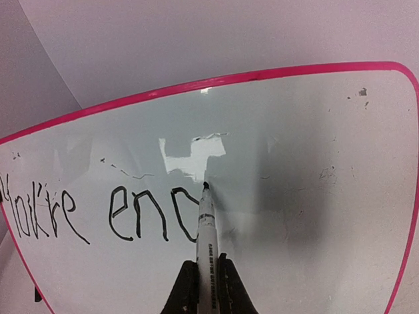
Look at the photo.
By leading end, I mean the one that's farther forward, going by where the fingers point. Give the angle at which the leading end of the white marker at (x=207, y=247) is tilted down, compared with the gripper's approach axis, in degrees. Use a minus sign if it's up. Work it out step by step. Ends: upper (x=206, y=182); lower (x=207, y=313)
Axis, lower to upper (right, down, forward): (-0.01, -0.39, 0.92)
Fingers: (-0.01, -0.45, 0.89)
Result: 4
